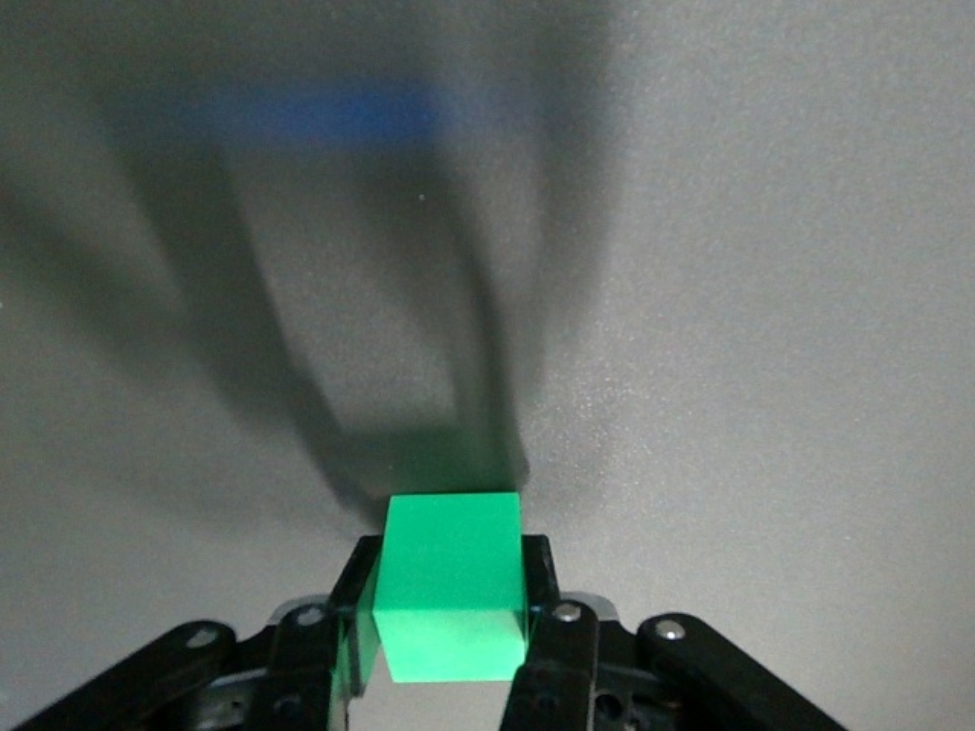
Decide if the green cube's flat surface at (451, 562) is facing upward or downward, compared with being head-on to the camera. Up
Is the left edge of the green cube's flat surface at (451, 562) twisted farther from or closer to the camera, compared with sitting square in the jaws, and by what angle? Closer by 1°
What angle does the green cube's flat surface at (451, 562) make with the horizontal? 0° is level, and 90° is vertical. 89°
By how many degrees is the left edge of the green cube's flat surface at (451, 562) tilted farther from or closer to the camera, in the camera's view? Farther by 3°
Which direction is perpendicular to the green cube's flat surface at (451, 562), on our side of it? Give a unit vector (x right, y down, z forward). (0.00, -0.78, -0.62)
